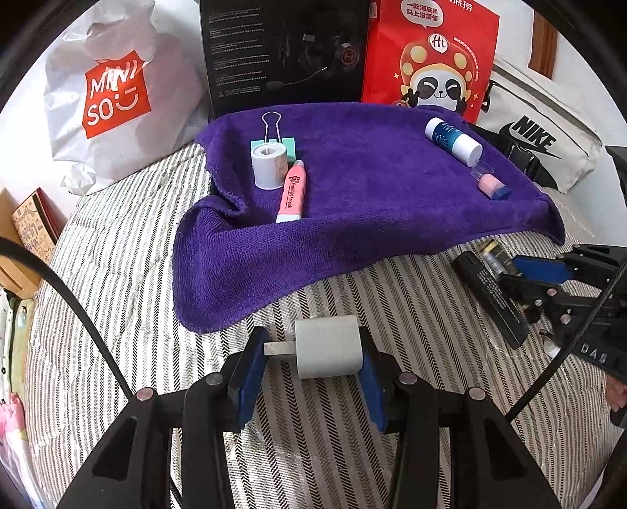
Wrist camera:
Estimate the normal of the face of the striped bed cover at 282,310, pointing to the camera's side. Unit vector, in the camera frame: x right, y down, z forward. [0.02, -0.61, -0.79]
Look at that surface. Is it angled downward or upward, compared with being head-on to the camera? up
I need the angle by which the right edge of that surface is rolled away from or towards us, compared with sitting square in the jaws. towards by 1 deg
